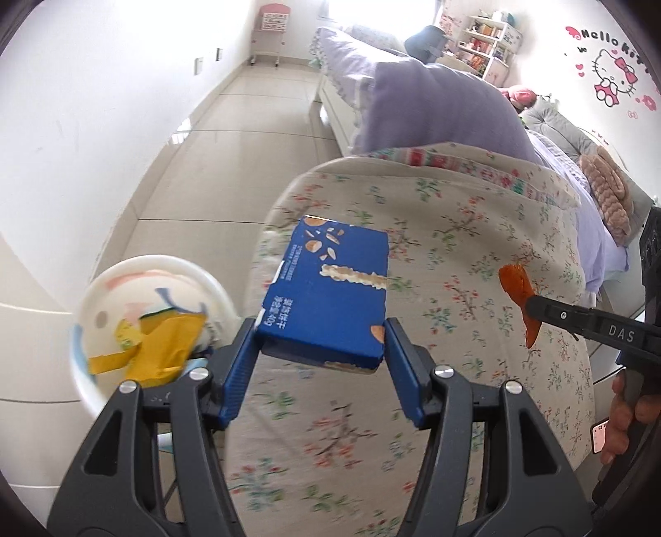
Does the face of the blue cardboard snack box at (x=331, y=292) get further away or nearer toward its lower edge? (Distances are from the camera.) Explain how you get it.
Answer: Normal (right, down, forward): [0.17, -0.63, -0.76]
Result: nearer
